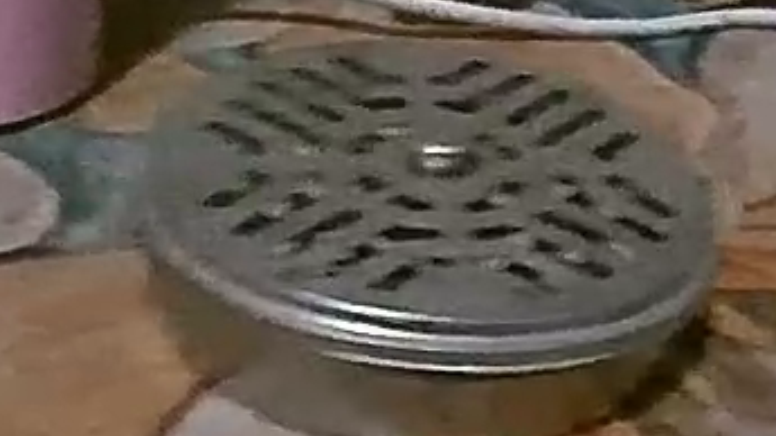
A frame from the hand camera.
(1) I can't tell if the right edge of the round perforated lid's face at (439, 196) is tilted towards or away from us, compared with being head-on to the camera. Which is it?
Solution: away
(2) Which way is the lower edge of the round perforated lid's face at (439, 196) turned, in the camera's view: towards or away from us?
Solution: towards
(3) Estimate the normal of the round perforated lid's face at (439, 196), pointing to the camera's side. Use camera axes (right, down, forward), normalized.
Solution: (0.12, -0.81, -0.57)
